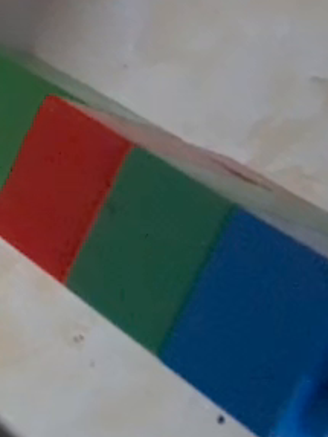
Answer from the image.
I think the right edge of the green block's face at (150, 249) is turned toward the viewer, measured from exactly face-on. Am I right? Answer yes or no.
yes

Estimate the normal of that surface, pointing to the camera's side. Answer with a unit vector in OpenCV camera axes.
x=-0.53, y=-0.04, z=-0.85

